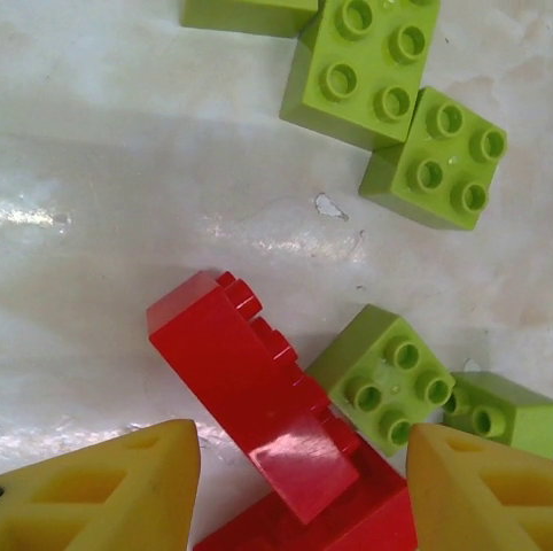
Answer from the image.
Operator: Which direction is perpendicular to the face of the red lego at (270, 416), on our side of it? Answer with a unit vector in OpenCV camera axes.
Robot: (0.27, 0.13, -0.95)
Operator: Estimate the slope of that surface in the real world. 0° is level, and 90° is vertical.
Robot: 1 deg
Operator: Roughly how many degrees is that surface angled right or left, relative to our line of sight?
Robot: 16 deg right
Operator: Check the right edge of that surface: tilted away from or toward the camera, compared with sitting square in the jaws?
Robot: away
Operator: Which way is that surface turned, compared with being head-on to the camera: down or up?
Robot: down
